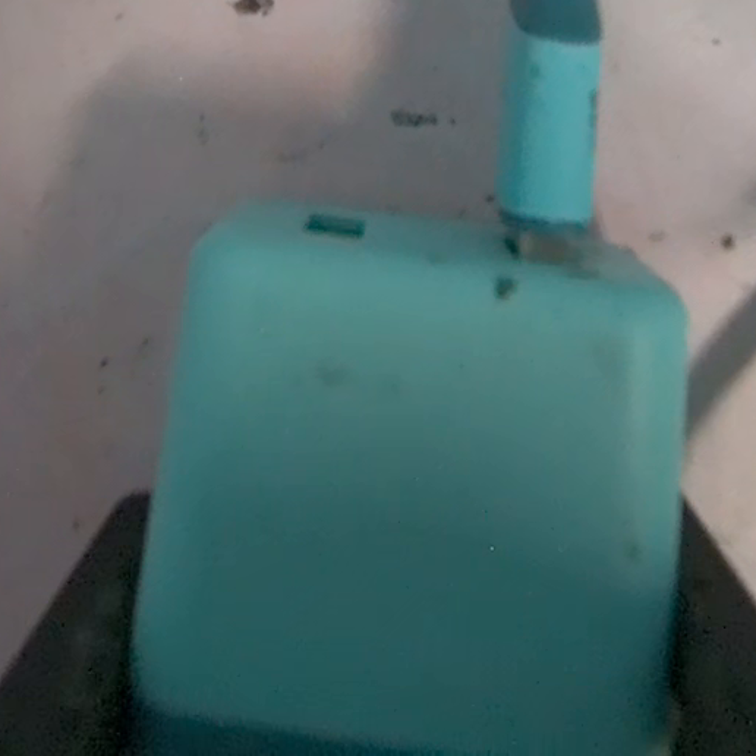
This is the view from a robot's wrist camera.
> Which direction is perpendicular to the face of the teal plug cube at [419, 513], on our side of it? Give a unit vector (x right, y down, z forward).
(-0.07, 0.24, -0.97)
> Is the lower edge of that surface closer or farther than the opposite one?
farther
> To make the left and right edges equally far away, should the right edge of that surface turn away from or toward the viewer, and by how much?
turn it 2° away from the viewer
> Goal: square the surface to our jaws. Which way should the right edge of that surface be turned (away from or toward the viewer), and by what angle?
turn it 4° away from the viewer
